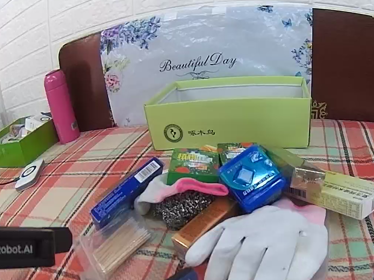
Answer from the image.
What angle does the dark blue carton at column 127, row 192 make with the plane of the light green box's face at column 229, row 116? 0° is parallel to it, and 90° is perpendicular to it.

61 degrees

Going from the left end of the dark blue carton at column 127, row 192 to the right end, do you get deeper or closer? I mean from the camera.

deeper

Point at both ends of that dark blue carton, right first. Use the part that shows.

column 162, row 161 and column 93, row 223

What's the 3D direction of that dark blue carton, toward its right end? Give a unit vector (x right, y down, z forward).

(0.68, -0.50, 0.54)

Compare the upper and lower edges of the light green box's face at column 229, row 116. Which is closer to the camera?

the upper edge

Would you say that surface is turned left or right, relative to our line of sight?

left

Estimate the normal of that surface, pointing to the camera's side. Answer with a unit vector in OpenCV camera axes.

(-0.29, 0.45, -0.84)

